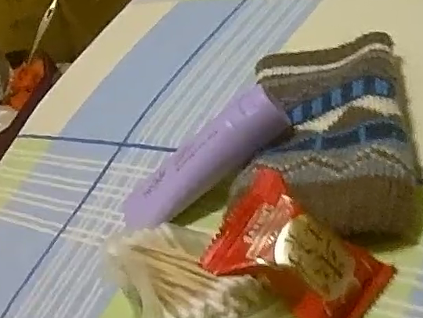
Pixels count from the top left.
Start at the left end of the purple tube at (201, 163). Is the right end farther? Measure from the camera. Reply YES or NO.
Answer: NO
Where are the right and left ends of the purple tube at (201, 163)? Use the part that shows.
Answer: (274, 100) and (129, 229)
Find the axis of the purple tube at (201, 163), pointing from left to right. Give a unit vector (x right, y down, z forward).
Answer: [0.73, -0.63, -0.26]
